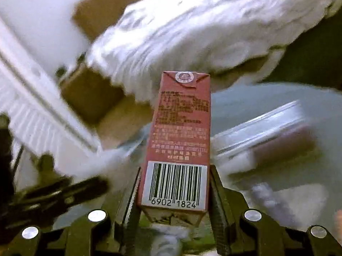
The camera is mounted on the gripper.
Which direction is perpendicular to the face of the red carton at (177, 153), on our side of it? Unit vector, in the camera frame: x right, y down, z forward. (-0.01, -0.54, -0.84)
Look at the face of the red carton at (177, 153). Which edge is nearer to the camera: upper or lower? The lower edge
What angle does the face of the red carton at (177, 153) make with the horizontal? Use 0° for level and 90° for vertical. 36 degrees
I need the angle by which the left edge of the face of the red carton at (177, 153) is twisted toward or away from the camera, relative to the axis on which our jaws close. Away from the camera by 1 degree
